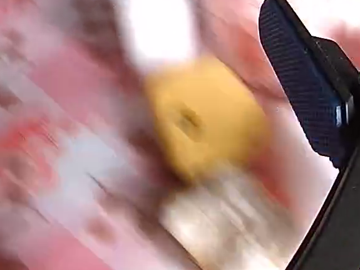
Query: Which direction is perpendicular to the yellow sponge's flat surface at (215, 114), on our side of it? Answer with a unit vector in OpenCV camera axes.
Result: x=-0.01, y=-0.42, z=-0.91
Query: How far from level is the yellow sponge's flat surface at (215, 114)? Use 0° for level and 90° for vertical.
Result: 3 deg
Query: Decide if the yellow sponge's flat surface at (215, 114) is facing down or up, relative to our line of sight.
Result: Up
